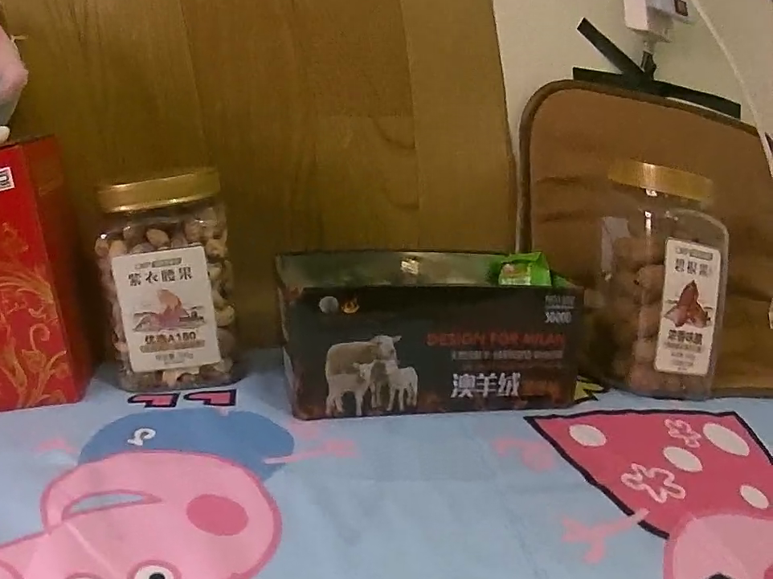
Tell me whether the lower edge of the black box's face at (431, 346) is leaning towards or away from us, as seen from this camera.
away from us

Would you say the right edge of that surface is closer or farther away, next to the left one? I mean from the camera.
farther away

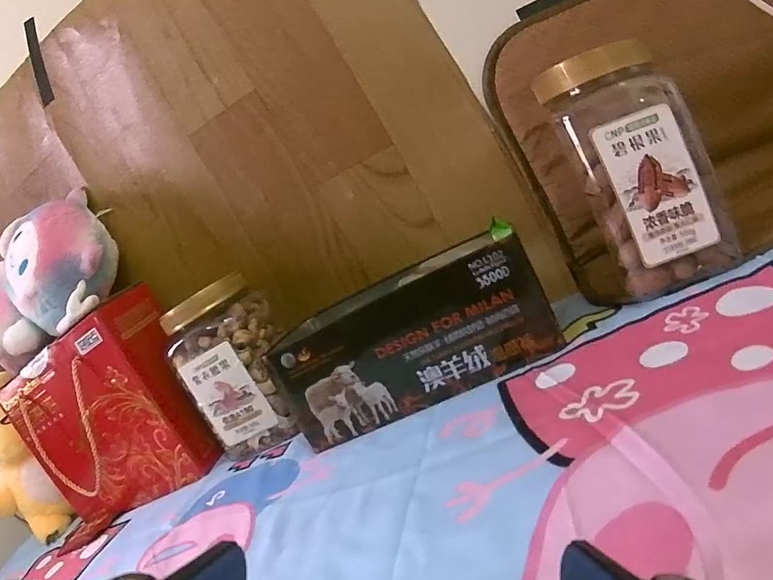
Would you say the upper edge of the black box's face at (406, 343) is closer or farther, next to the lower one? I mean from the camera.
closer

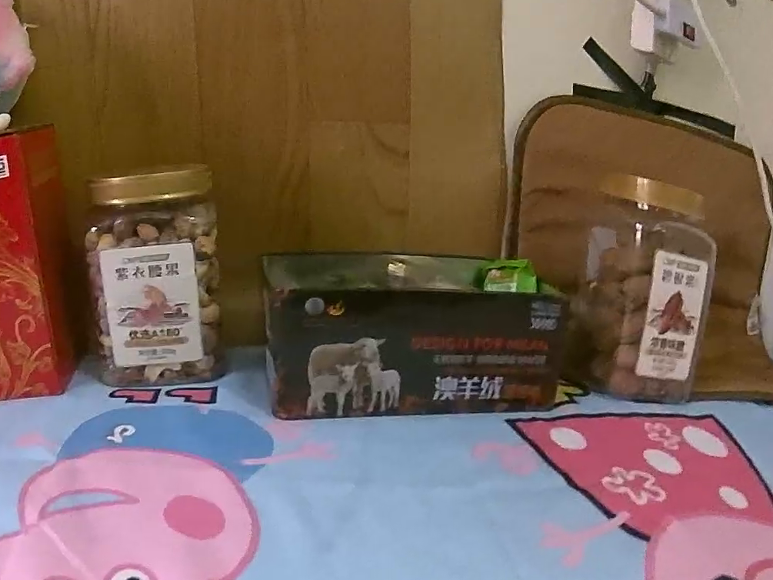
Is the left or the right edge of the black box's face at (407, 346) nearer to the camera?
the left edge

